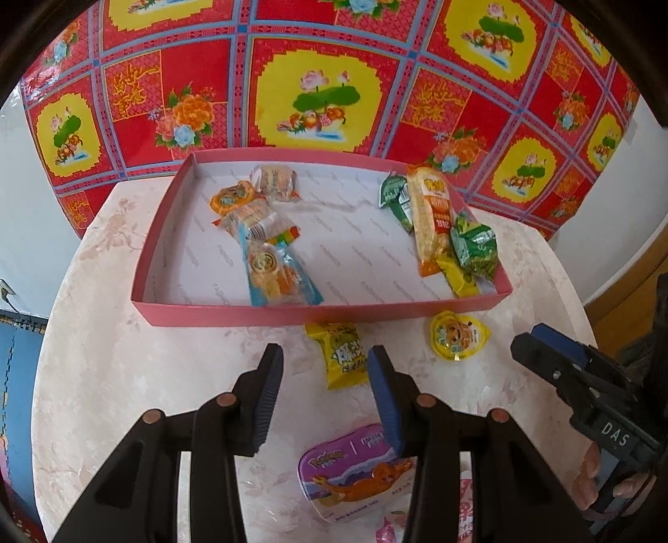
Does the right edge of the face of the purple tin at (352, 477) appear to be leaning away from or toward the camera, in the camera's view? away
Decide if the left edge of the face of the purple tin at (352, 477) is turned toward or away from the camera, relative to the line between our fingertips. toward
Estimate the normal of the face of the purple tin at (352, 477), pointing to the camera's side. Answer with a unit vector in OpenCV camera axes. [0.20, -0.56, -0.80]
